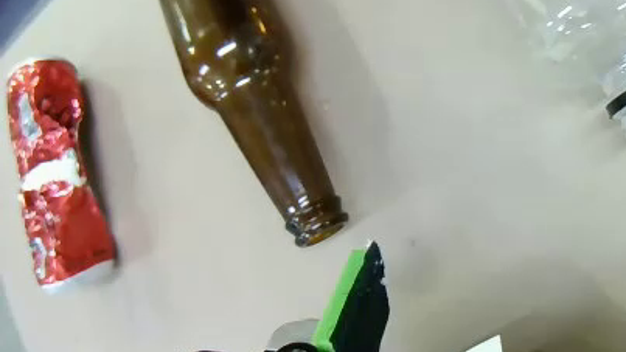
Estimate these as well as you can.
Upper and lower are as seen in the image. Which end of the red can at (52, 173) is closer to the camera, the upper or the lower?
The lower end
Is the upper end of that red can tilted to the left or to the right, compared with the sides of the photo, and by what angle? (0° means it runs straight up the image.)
11° to the left
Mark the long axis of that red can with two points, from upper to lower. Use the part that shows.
(36, 60) and (80, 283)
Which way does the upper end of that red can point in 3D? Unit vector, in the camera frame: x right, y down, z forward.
x=-0.30, y=-0.95, z=0.11
